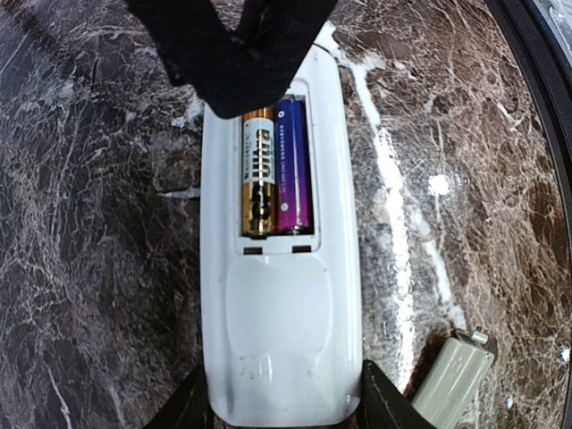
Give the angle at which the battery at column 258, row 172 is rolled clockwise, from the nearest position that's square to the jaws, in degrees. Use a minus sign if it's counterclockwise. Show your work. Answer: Ends: upper column 260, row 107; lower column 256, row 238
Axis, lower to upper (right, down, forward): (0.00, -0.98, 0.21)
Fingers: (-0.02, -0.40, 0.92)
Result: 2
